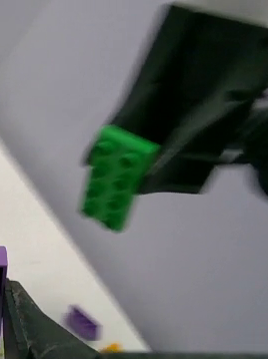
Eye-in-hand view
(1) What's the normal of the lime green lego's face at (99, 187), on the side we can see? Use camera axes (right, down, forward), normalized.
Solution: x=-0.37, y=0.45, z=-0.81
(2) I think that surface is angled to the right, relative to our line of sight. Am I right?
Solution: Nope.
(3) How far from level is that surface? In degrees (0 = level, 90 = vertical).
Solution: 70°.
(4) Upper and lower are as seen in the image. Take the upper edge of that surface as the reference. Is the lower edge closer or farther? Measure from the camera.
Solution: Farther.
